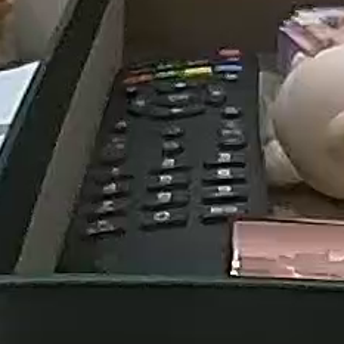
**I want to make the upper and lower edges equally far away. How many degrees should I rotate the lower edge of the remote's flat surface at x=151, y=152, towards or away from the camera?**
turn it 66 degrees away from the camera

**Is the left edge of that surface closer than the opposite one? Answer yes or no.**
no

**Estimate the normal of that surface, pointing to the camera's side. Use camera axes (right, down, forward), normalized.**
x=-0.17, y=-0.89, z=-0.42

